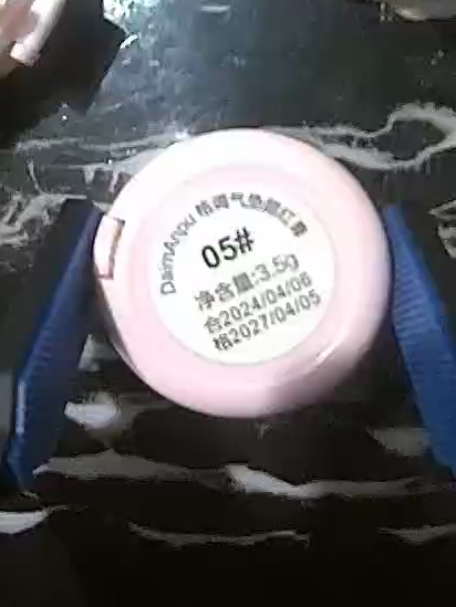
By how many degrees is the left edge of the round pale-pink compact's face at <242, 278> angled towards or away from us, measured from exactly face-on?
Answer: 0°
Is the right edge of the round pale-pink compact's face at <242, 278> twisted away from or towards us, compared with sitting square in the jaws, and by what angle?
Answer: 1° towards
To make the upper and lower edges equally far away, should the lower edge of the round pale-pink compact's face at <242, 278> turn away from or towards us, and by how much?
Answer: turn it 4° towards us
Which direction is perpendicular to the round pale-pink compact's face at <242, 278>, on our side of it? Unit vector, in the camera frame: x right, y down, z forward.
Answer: [-0.03, 0.10, -0.99]
